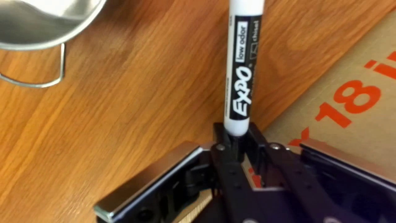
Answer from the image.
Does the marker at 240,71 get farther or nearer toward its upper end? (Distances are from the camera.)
nearer
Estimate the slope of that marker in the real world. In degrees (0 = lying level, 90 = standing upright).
7 deg
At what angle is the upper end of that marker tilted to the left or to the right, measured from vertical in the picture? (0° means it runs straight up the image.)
to the right by 4 deg
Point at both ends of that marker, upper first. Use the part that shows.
245,0 and 236,136
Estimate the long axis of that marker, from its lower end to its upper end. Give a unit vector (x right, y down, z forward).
[-0.04, -0.83, -0.55]
